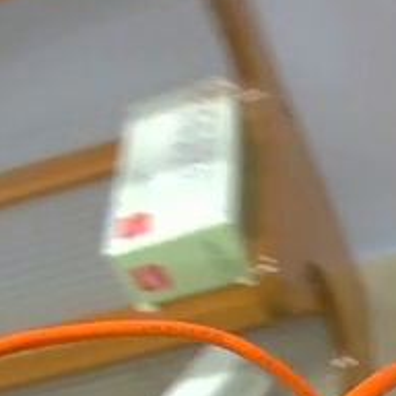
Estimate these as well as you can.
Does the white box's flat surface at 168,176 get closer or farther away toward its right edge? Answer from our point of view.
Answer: closer
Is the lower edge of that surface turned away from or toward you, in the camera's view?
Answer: toward
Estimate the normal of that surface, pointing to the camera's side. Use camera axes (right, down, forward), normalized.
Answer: (-0.39, -0.74, -0.54)
